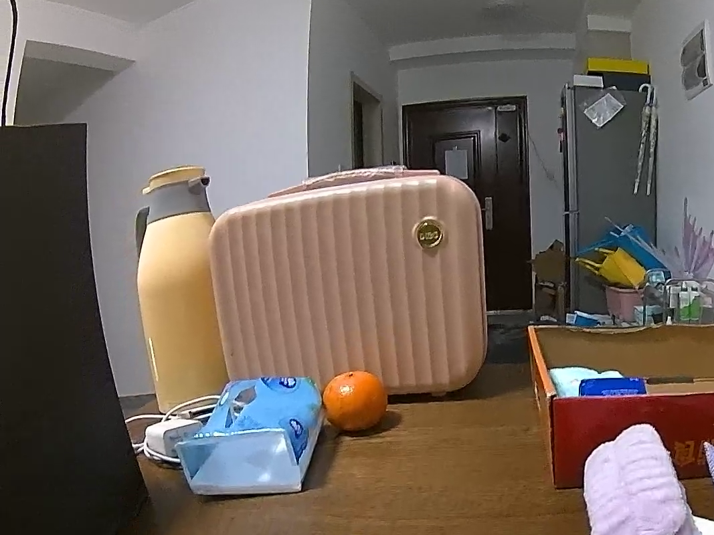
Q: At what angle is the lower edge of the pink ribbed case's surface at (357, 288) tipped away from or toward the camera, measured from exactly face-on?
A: 8° away.
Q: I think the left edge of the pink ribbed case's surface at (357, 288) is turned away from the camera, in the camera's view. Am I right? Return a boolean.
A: True
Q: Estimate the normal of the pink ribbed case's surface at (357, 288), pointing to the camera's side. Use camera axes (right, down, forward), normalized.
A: (-0.26, 0.09, -0.96)
